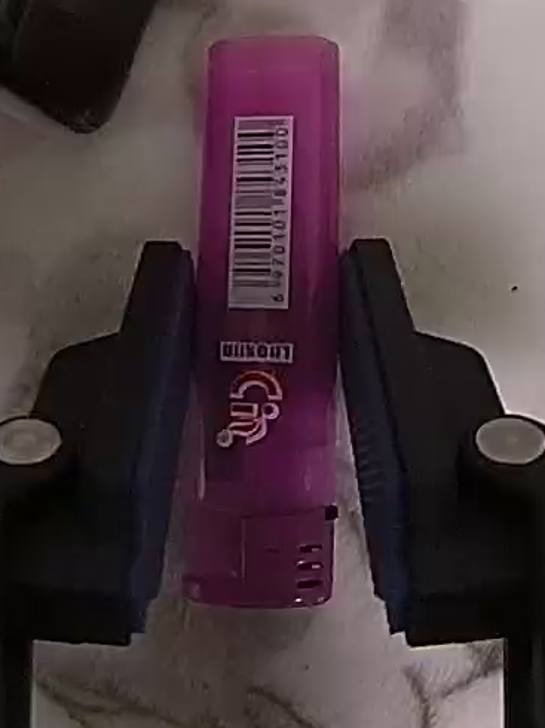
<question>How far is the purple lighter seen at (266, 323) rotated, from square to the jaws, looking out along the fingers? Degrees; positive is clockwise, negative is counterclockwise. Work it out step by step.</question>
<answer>Ends: upper (269, 36); lower (261, 607)
Axis, lower to upper (right, down, forward): [0.01, -1.00, -0.08]
Fingers: [-0.02, -0.59, 0.81]
Result: 1</answer>
